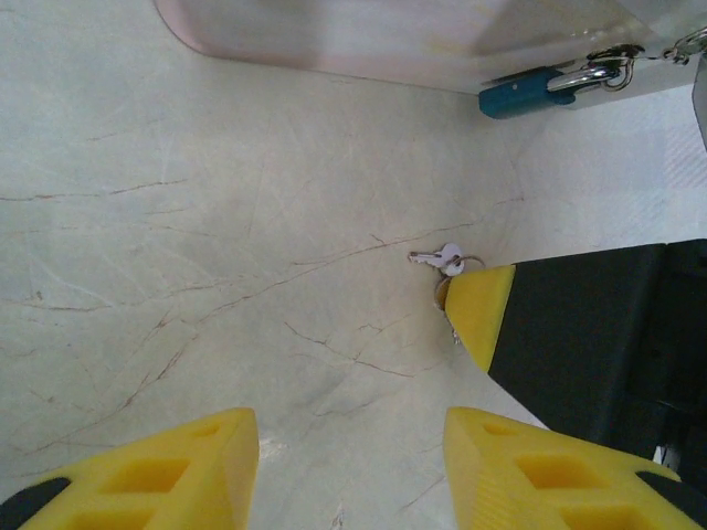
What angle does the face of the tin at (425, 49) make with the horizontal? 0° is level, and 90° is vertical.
87 degrees
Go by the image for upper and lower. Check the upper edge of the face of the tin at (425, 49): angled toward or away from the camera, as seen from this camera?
Toward
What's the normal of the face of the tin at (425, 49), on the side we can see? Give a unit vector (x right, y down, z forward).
x=0.06, y=0.99, z=0.16
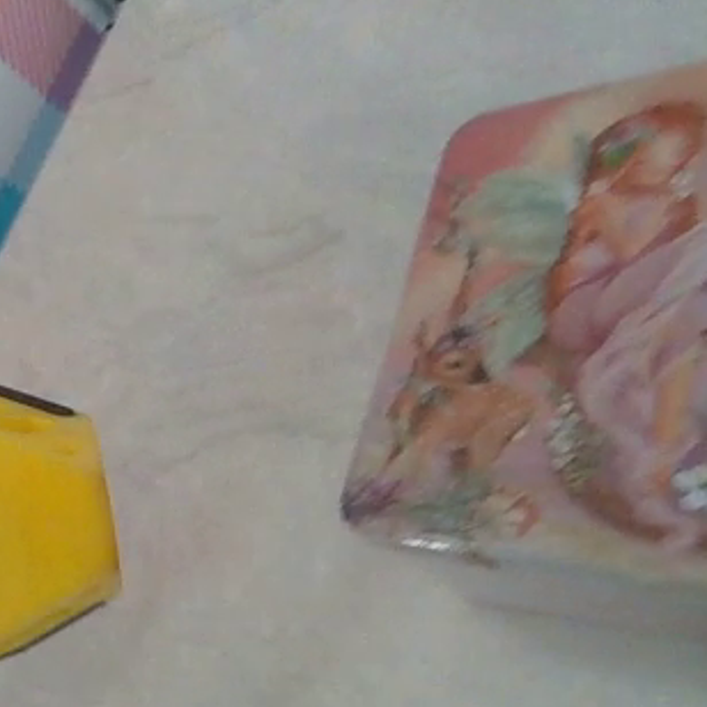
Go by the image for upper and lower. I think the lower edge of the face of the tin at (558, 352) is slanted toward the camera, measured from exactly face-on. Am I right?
Yes
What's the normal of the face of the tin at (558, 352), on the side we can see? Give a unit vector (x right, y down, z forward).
x=-0.44, y=-0.45, z=-0.77
